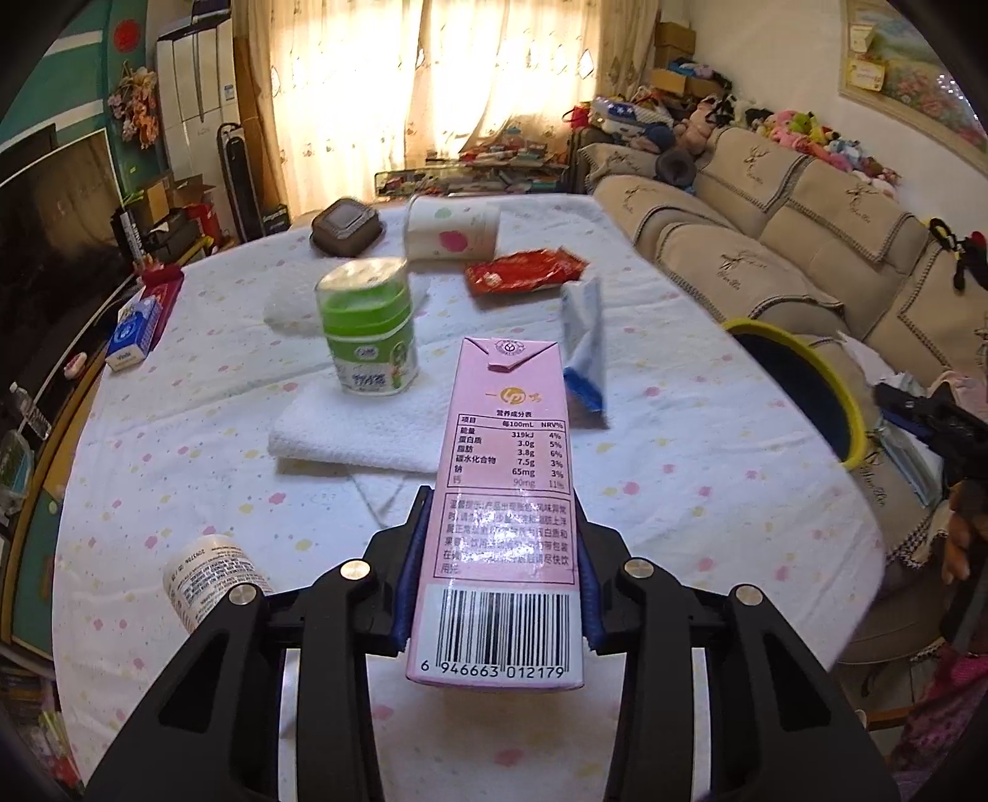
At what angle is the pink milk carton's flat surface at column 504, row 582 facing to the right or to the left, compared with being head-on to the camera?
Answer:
3° right
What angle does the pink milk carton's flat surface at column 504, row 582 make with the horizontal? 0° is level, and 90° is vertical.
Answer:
8°
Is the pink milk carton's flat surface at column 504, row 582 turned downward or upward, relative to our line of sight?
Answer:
Up
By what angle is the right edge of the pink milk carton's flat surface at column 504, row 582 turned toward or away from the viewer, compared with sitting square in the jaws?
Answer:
0°
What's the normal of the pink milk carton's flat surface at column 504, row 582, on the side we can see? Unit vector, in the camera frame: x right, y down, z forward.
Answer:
[0.02, -0.76, -0.65]
